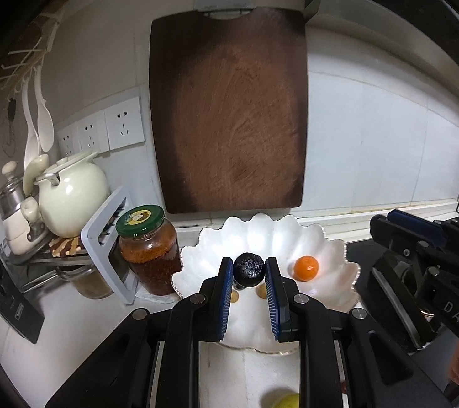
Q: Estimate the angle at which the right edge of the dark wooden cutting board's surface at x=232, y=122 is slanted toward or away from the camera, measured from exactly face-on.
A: 0°.
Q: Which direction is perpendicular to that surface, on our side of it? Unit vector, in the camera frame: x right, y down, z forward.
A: (-0.02, 0.45, -0.89)
